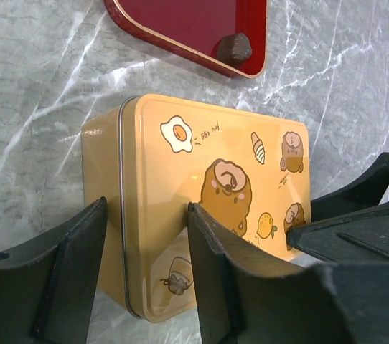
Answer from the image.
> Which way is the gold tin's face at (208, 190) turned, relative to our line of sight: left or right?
right
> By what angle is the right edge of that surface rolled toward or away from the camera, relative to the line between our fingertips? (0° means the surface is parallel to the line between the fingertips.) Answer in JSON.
{"direction": "away", "degrees": 39}
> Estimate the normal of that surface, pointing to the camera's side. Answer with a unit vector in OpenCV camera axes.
x=0.72, y=-0.01, z=-0.70
